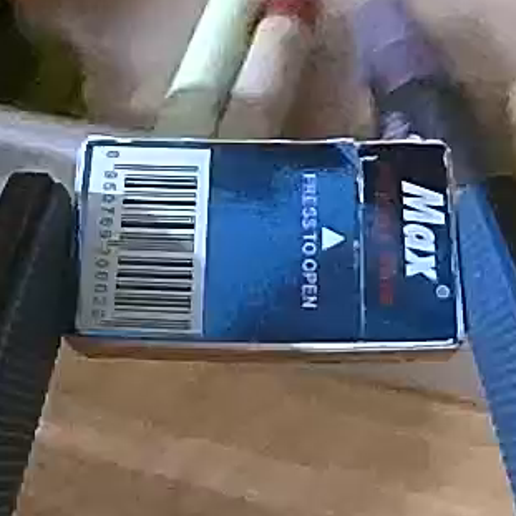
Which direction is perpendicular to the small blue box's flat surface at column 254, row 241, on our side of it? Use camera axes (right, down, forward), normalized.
x=0.01, y=-0.31, z=-0.95

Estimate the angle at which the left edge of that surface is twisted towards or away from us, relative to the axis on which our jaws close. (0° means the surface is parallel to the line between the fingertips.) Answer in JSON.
{"direction": "none", "degrees": 0}

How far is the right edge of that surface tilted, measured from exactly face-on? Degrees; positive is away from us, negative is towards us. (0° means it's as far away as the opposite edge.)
0

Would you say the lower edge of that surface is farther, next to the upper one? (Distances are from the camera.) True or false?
false

